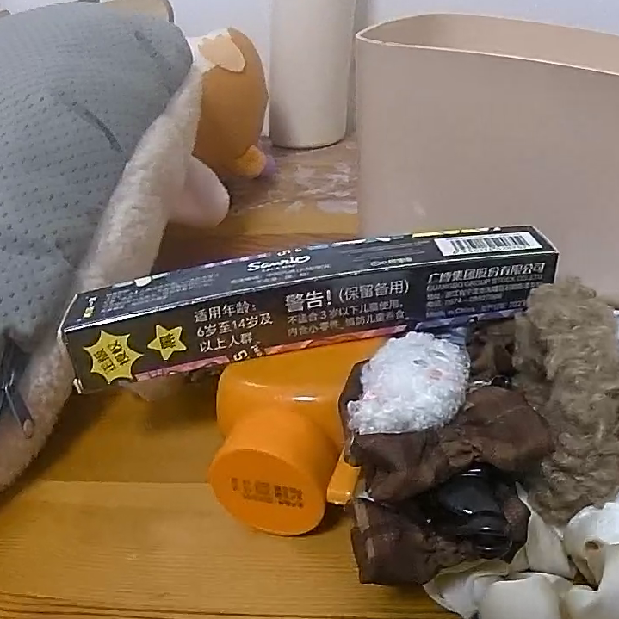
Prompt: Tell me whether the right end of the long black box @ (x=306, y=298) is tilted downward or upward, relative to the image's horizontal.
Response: up

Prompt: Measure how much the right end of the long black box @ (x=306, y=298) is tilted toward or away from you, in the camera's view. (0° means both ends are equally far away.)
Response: away by 4 deg

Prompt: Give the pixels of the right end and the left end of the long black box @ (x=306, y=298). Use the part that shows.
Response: (x=560, y=266) and (x=62, y=355)

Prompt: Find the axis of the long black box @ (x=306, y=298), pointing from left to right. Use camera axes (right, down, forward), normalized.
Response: [0.99, -0.15, 0.07]

